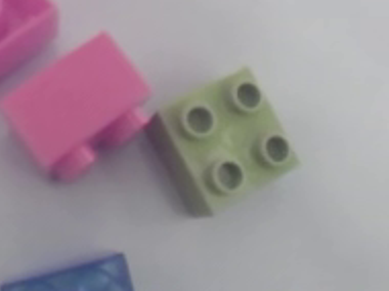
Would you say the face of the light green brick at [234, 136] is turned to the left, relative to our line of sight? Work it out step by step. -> Normal (right, down, forward): (0.29, -0.17, -0.94)
Result: No.
